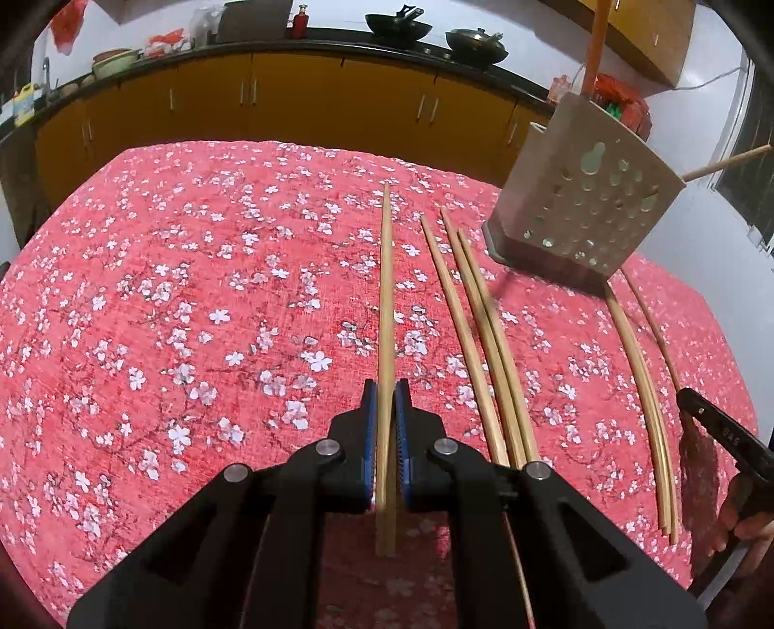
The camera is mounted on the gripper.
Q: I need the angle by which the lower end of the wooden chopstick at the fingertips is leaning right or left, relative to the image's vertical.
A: 0 degrees
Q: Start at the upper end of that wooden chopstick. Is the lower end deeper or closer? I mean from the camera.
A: Closer
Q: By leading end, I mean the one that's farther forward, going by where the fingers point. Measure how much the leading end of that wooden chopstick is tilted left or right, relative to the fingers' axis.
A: 0 degrees
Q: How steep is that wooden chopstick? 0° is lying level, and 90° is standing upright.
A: 2 degrees
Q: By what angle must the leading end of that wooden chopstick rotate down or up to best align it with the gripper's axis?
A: Turn it 34 degrees down
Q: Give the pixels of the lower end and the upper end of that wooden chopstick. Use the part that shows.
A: [386, 556] and [386, 183]
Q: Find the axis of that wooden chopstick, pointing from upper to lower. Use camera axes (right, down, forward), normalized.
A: [0.00, 0.75, -0.66]
